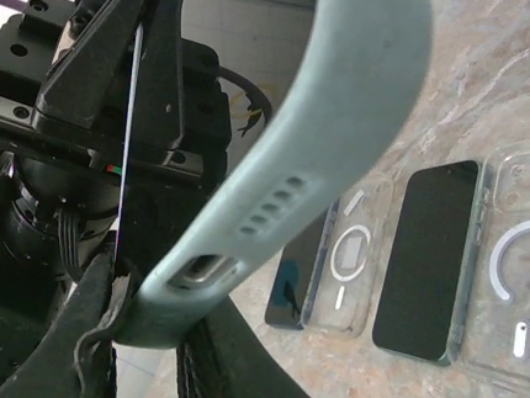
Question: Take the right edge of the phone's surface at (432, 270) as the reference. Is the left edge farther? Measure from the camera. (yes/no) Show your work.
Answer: Normal (right, down, forward): (-0.83, -0.42, -0.38)
Result: yes

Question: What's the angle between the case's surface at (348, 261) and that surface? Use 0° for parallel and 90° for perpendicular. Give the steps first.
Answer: Normal (right, down, forward): (-0.81, -0.44, -0.39)
Other normal: (-0.83, -0.42, -0.38)
Result: 2 degrees

